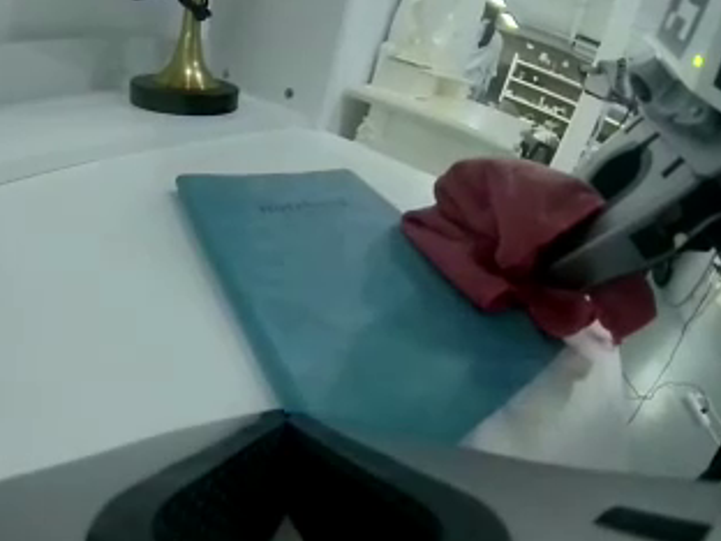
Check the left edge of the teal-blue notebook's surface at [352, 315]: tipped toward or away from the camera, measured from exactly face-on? Toward the camera.
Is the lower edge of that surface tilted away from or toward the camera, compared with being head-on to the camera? Toward the camera.
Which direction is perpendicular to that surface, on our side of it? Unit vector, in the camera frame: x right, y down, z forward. [0.30, -0.76, -0.57]
